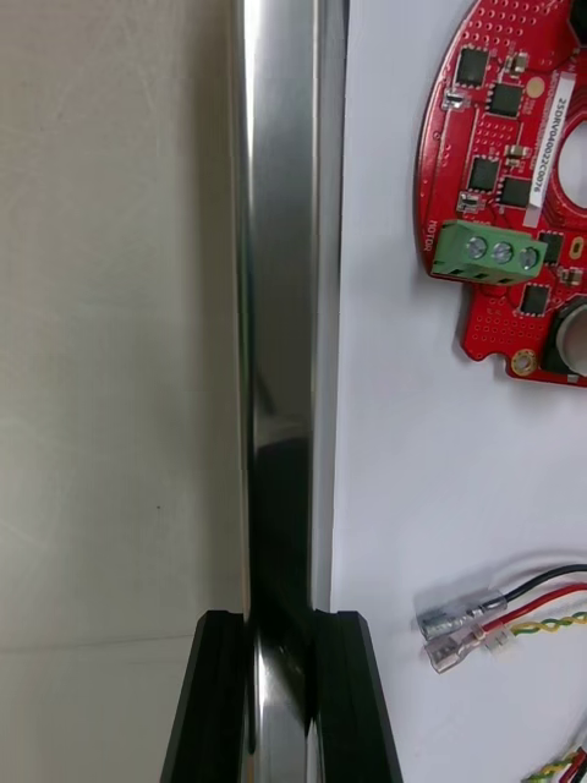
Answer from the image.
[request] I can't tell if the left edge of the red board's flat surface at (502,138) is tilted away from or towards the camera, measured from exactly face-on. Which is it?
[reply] towards
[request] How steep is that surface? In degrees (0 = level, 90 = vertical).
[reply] 1 deg
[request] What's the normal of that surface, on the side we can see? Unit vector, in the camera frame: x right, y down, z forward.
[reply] [0.13, 0.28, -0.95]
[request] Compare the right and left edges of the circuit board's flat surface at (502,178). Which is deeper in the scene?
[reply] right
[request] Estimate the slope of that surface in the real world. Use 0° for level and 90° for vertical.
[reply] 2 deg
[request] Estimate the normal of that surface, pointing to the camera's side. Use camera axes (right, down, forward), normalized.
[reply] [0.12, 0.28, -0.95]
